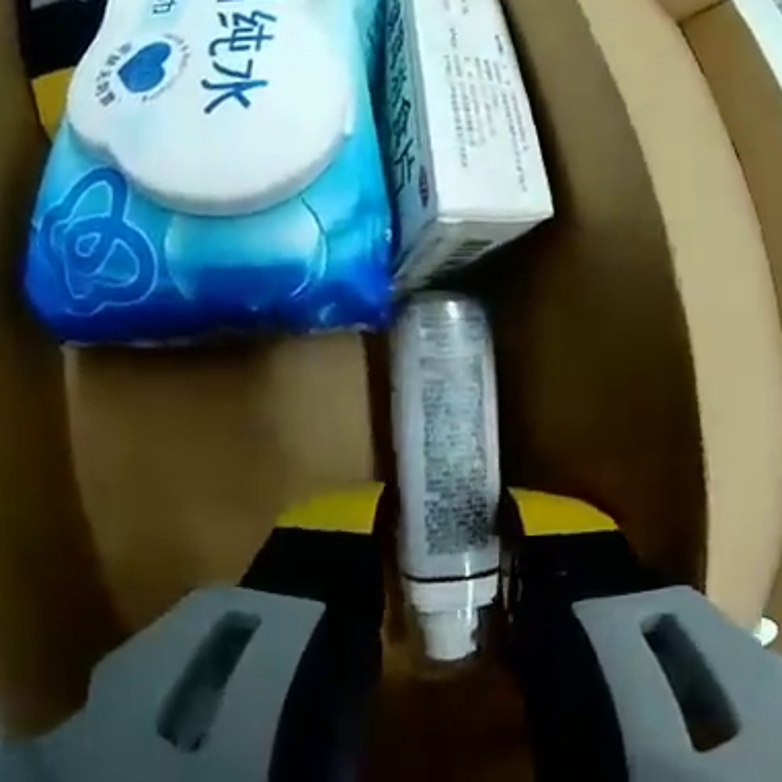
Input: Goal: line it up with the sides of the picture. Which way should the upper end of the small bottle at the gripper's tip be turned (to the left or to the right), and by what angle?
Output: Turn it 2° right.
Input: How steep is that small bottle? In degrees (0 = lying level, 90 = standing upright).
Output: 1°.
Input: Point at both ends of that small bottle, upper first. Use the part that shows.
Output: x=440, y=292 and x=452, y=662
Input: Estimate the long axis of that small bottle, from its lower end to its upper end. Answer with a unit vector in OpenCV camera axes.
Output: [-0.03, -1.00, -0.03]
